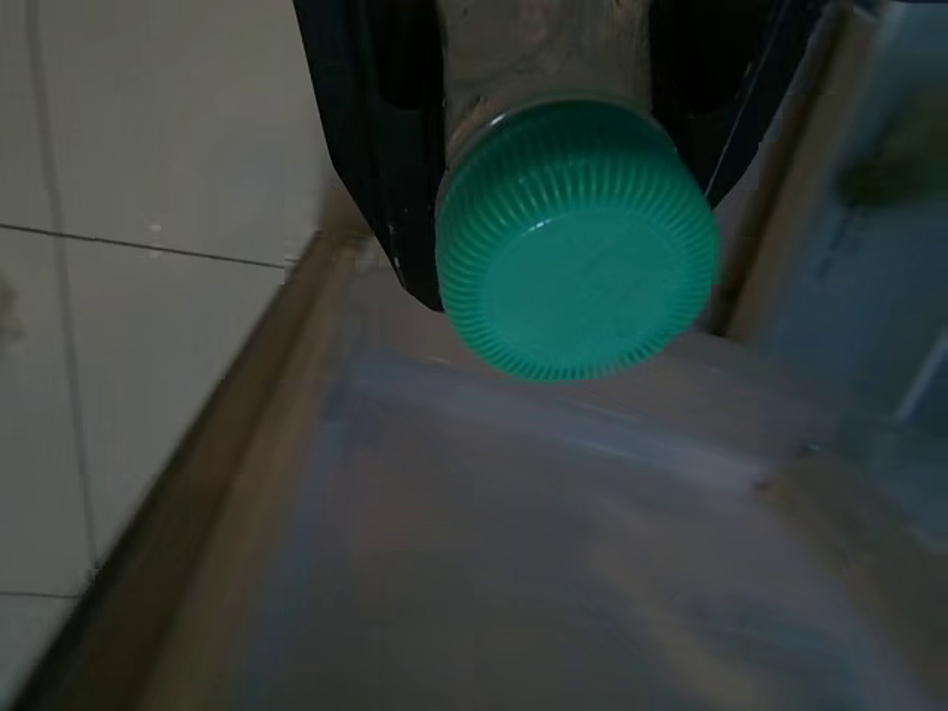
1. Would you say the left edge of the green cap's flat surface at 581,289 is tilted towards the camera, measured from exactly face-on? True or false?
true
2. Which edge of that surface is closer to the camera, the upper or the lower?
upper
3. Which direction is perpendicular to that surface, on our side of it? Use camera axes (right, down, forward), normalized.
(0.09, 0.67, -0.74)
